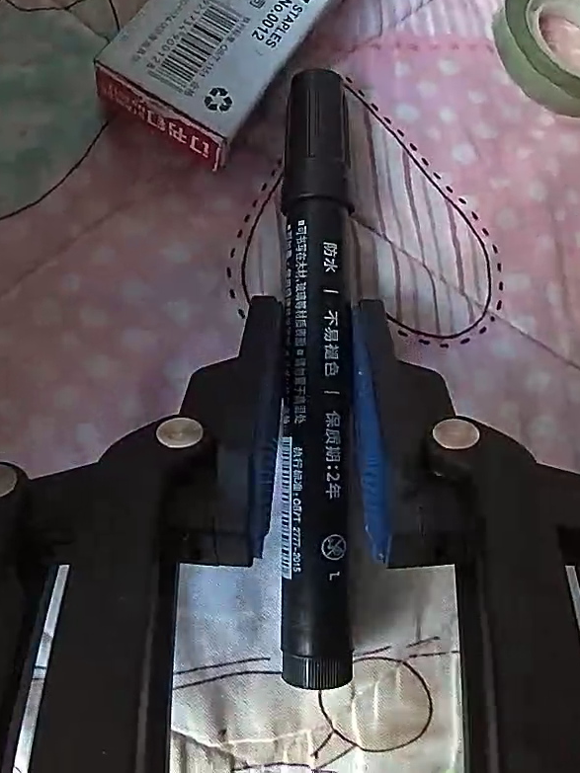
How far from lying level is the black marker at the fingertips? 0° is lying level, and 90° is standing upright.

2°

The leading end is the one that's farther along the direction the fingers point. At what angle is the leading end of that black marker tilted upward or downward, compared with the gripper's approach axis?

Up by 47°

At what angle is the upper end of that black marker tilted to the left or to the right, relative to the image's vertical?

0°

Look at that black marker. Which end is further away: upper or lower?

Upper

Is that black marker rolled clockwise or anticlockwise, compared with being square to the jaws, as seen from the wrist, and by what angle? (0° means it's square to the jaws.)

0°

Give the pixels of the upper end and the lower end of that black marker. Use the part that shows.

(319, 69) and (317, 690)

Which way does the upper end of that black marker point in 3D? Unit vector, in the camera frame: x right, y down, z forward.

x=0.02, y=-0.99, z=0.11

